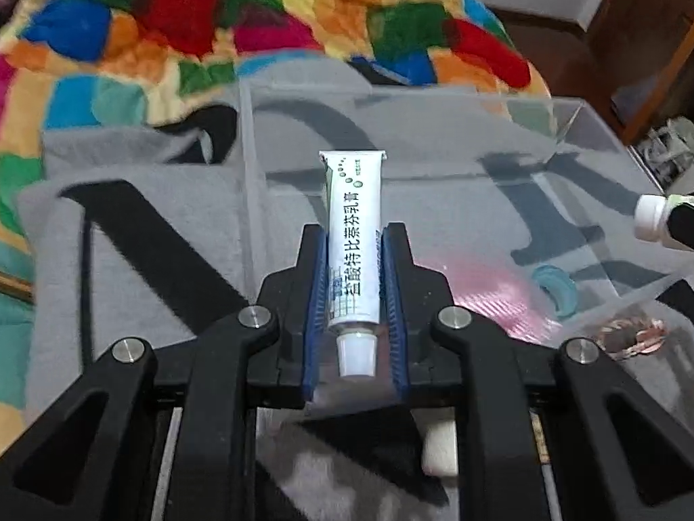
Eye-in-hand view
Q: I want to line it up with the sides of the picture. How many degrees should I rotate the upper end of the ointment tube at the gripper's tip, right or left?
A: 0 degrees
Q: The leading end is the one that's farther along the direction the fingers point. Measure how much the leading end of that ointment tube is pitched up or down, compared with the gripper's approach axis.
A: up by 39 degrees
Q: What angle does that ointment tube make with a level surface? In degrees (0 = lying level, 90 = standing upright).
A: 13 degrees
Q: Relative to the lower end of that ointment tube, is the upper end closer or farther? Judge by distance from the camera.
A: farther
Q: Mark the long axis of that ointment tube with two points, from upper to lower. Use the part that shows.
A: 356,150 and 355,377
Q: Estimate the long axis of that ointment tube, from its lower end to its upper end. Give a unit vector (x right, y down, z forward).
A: (0.02, -0.95, 0.32)
